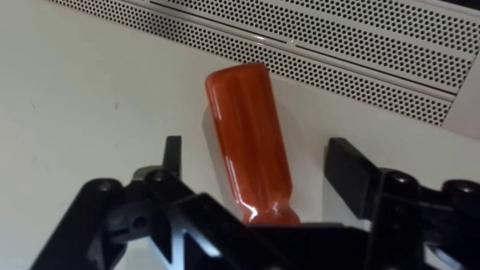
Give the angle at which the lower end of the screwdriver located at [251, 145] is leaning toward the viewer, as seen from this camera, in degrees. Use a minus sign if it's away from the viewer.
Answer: -15
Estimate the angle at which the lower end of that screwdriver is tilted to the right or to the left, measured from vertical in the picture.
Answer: 12° right
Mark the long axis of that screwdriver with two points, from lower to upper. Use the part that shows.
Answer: [270, 228] and [234, 66]
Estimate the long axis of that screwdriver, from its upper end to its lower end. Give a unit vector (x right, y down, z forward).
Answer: x=0.21, y=0.96, z=0.20
